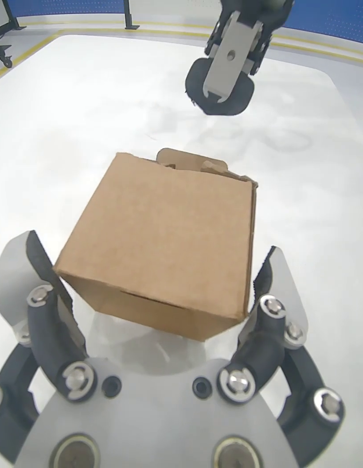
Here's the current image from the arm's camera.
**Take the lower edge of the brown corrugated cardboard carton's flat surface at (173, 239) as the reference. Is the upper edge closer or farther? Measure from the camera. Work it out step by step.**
Normal (right, down, forward): [0.12, -0.56, -0.82]
Result: Farther.

